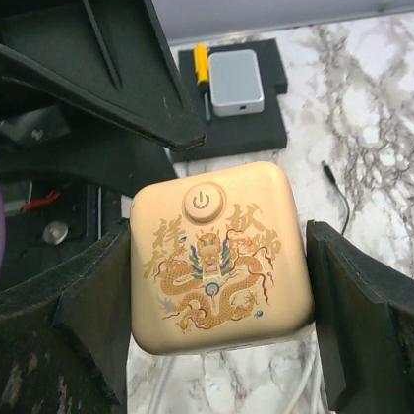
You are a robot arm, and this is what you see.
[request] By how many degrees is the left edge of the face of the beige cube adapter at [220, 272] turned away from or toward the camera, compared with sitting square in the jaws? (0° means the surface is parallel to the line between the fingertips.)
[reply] 8° away from the camera
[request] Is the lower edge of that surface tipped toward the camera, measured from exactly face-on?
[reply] Yes
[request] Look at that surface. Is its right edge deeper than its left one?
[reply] No
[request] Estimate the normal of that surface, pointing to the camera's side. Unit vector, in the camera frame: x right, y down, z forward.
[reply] [-0.25, -0.31, -0.92]
